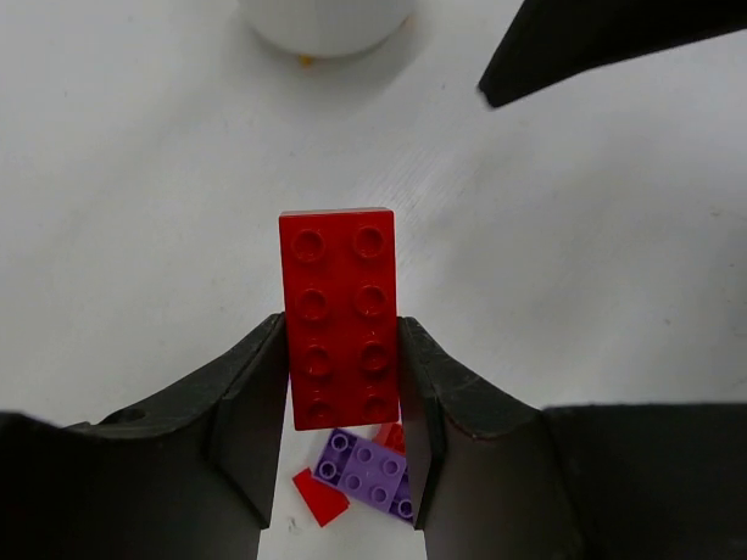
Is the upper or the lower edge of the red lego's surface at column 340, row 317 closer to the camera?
the upper edge
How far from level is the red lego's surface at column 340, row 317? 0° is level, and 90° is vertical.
27 deg
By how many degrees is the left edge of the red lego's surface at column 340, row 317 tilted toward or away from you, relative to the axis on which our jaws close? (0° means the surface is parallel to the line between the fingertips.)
toward me by 5 deg
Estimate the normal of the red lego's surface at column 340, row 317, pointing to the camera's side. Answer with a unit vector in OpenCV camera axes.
x=0.11, y=0.15, z=-0.98
